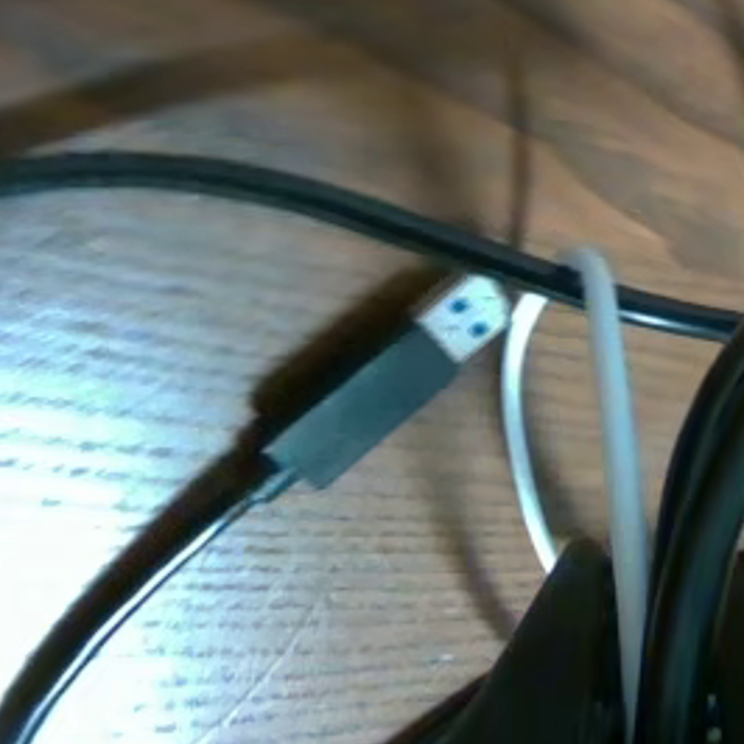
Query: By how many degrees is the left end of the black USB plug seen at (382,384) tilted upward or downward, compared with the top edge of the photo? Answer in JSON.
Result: {"direction": "down", "degrees": 39}
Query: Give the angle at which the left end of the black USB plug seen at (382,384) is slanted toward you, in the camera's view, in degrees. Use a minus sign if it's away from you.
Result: 1
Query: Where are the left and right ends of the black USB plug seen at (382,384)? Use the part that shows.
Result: (252,489) and (500,288)
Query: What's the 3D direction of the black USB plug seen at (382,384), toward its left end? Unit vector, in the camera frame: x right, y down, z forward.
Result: x=-0.77, y=0.64, z=-0.02
